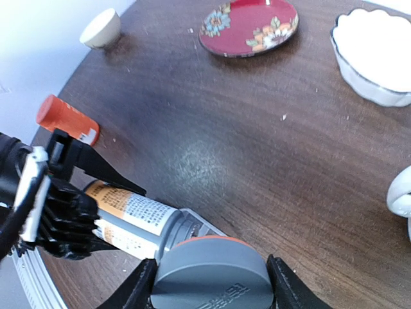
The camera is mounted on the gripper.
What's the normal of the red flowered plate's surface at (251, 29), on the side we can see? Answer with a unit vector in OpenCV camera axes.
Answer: x=-0.38, y=-0.34, z=-0.86
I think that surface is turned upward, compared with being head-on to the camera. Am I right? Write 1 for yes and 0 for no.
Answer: 1
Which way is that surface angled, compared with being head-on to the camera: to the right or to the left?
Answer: left
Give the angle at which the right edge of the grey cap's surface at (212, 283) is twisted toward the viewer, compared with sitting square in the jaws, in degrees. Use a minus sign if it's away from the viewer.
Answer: 1
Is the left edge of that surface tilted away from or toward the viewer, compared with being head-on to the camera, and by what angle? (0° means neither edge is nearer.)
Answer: 0°
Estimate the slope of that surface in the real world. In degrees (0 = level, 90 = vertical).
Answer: 38°
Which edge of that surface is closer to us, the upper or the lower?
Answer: upper
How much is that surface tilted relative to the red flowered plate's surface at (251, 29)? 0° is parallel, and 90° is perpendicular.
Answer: 37°
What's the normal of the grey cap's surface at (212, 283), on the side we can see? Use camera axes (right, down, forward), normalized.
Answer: x=-0.03, y=0.17, z=-0.98
